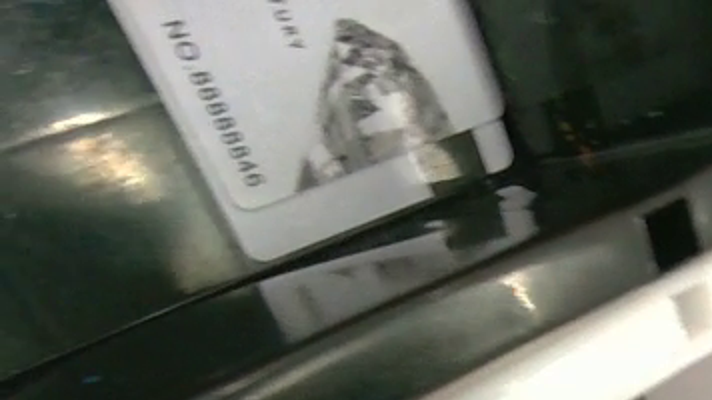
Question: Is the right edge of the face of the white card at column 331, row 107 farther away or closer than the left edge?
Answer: farther away

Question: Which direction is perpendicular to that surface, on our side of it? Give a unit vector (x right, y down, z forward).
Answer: x=0.25, y=-0.02, z=-0.97

